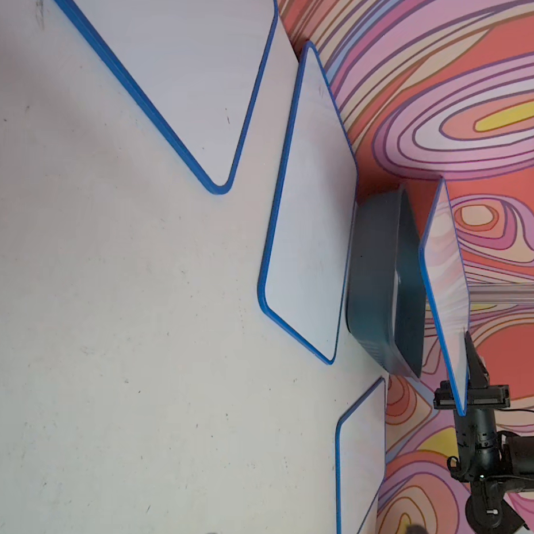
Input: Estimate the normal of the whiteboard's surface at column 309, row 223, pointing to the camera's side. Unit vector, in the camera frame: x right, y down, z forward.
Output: x=0.87, y=-0.05, z=-0.50
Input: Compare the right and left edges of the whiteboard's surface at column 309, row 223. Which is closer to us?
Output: Left
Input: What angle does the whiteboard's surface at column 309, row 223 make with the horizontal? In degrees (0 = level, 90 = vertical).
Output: 0 deg
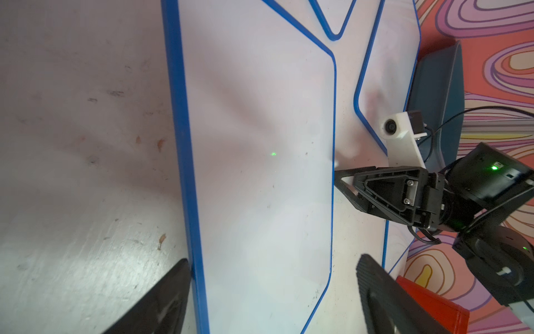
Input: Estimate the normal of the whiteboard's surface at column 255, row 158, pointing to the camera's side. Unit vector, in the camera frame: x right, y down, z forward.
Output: x=0.63, y=0.13, z=-0.77
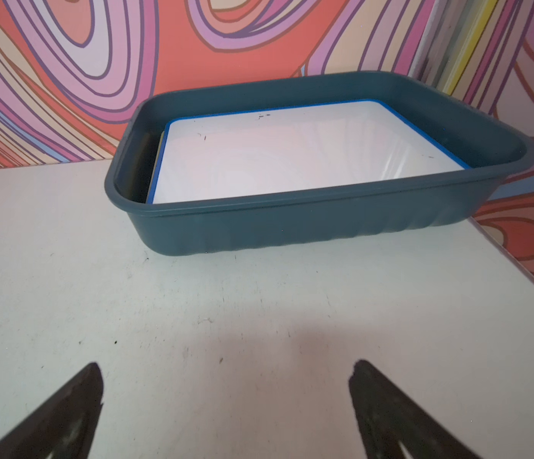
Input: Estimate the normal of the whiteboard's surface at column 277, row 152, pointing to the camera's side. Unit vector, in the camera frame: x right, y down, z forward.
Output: x=0.05, y=-0.71, z=-0.71
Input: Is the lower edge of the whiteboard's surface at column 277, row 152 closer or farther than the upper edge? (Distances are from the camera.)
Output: Closer
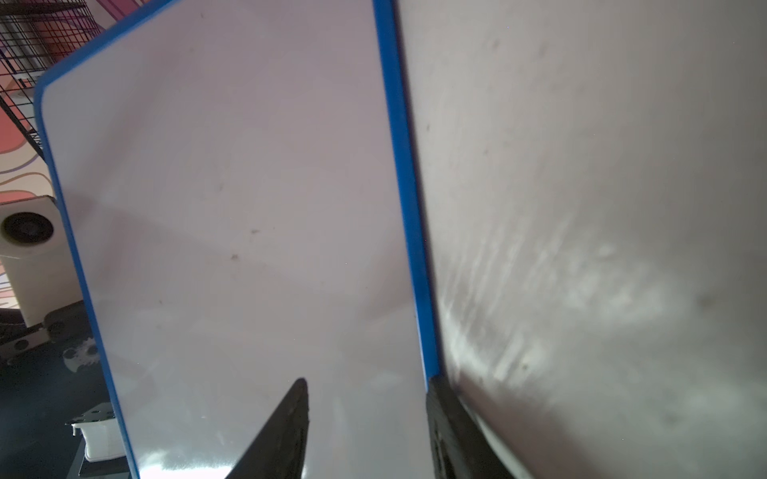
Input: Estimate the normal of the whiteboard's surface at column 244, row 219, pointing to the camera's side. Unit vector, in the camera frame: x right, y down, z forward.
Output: x=-0.26, y=0.21, z=-0.94
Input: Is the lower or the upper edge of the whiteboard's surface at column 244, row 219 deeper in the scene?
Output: Lower
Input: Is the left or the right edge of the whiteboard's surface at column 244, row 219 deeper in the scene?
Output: Left
